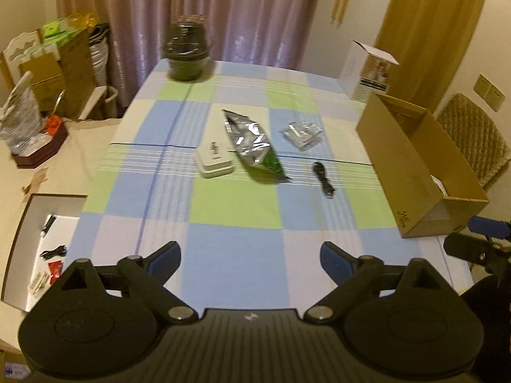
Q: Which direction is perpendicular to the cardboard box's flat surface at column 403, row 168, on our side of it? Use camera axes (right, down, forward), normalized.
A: (-0.99, -0.04, -0.11)
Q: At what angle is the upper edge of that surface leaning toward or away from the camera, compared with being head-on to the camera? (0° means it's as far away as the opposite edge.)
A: Away from the camera by 6 deg
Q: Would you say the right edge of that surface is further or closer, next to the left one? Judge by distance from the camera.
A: Closer
